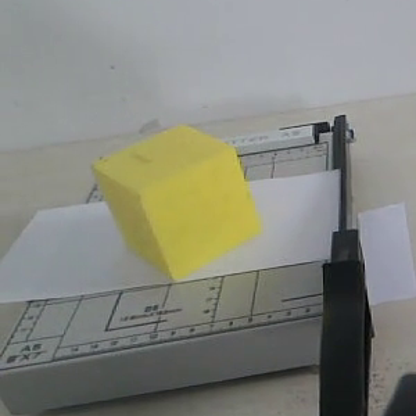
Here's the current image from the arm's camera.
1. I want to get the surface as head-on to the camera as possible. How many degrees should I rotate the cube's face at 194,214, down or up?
Turn it up by 20°
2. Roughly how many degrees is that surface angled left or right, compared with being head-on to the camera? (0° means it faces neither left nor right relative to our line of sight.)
Right by 31°
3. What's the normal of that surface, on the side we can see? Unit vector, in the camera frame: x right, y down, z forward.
x=0.50, y=0.30, z=-0.81
